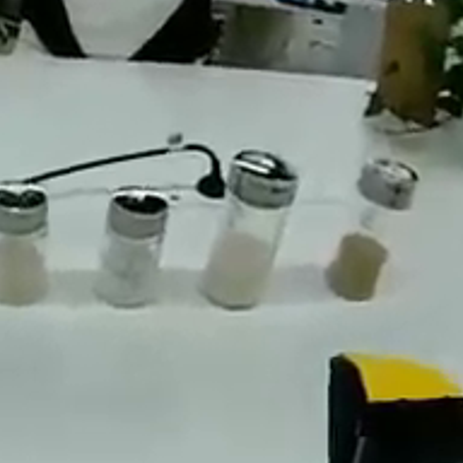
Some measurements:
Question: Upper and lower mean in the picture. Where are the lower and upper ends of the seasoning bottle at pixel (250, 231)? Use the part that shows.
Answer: (226, 307) and (271, 153)

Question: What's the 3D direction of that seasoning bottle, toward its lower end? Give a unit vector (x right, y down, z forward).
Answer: [-0.22, 0.85, 0.48]

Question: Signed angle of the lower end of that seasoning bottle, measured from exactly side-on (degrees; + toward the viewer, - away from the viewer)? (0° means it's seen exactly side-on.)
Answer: -29

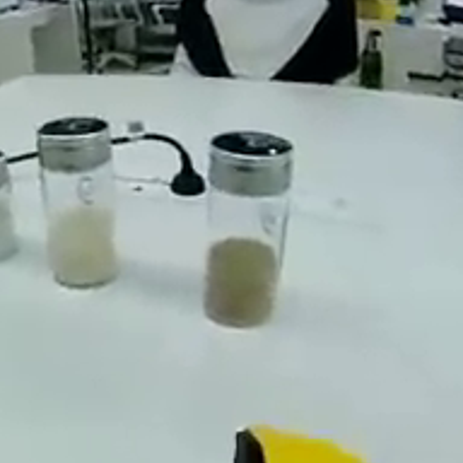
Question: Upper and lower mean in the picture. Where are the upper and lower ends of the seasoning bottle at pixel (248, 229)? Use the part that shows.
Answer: (252, 133) and (238, 326)

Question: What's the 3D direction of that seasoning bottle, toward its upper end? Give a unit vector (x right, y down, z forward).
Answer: [0.05, -0.89, -0.45]

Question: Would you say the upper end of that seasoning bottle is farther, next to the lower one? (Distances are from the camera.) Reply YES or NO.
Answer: NO

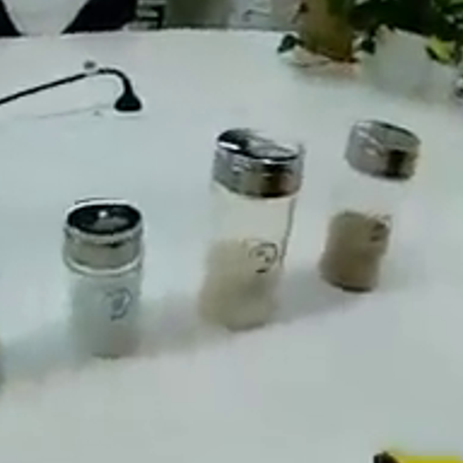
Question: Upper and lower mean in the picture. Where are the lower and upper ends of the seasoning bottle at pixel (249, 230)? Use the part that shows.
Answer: (237, 329) and (259, 130)

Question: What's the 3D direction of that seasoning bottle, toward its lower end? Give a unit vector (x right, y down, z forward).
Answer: [-0.08, 0.86, 0.50]

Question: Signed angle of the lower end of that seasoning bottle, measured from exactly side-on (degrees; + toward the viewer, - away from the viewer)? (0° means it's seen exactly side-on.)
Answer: -31

